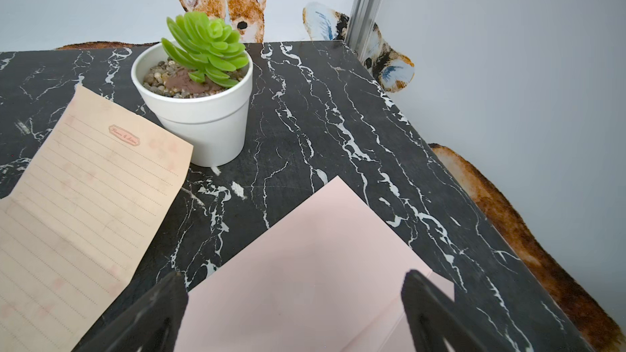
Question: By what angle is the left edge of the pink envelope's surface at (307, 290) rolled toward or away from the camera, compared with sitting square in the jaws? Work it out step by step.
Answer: Normal (right, down, forward): x=0.18, y=-0.56, z=-0.81
Line between the fingertips: x=1.00, y=0.00, z=0.07
Result: 6 deg toward the camera

